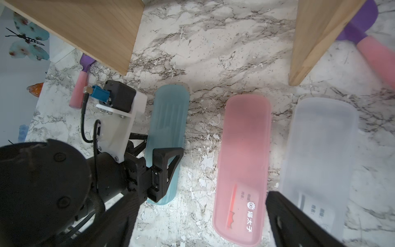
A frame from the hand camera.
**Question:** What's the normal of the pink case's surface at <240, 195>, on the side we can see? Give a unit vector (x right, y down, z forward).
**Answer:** x=-0.32, y=-0.14, z=-0.94

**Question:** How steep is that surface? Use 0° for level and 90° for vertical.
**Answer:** 2°

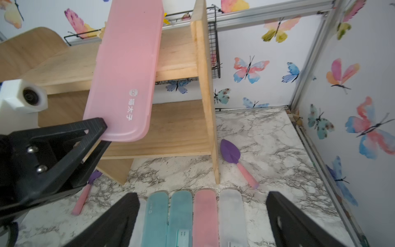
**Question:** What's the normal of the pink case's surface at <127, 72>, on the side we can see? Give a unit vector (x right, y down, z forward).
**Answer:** x=-0.04, y=-0.28, z=-0.96

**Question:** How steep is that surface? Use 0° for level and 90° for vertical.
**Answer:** 26°

